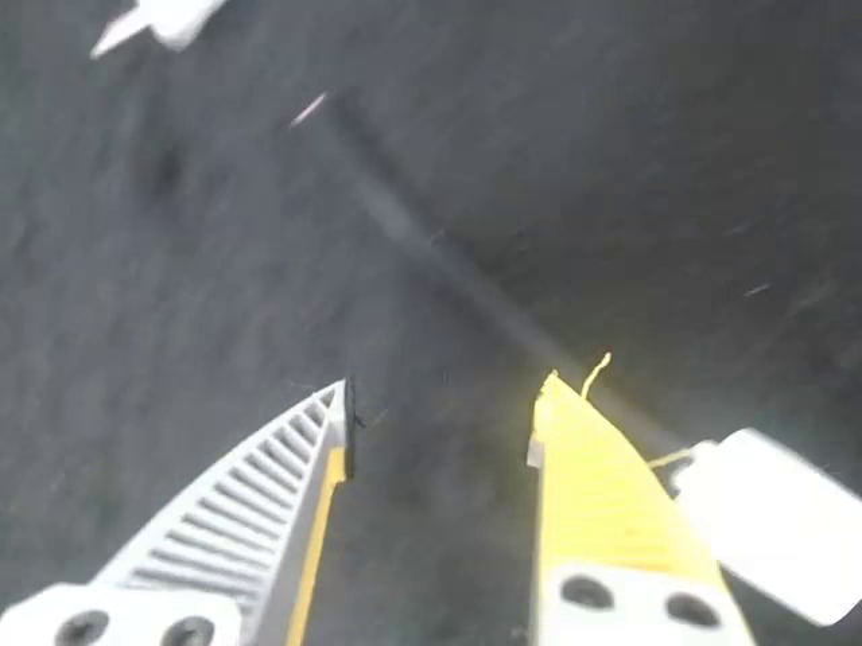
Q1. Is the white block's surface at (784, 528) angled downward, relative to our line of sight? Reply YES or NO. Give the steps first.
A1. Normal (right, down, forward): (0.07, 0.18, -0.98)
Result: YES

